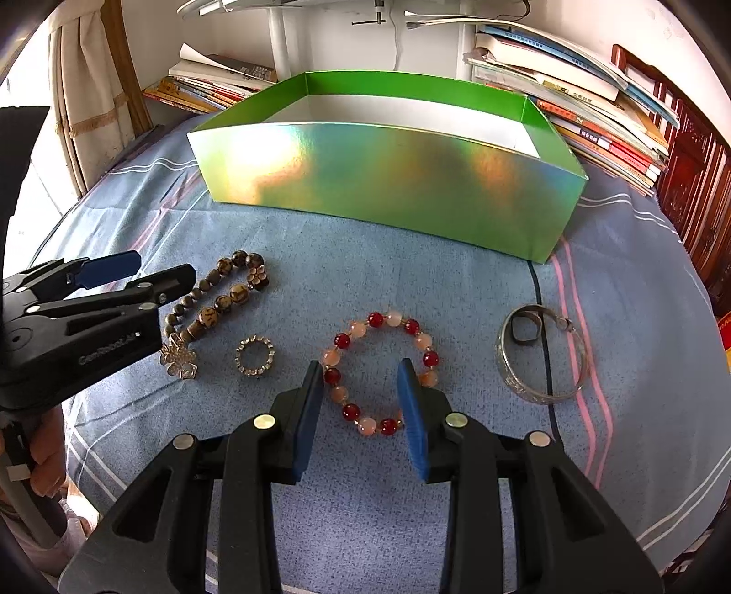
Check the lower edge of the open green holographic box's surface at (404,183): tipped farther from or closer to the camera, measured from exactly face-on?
Farther
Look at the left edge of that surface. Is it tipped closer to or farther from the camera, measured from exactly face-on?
Farther
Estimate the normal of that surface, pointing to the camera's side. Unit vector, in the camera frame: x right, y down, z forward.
x=-0.30, y=0.80, z=-0.52
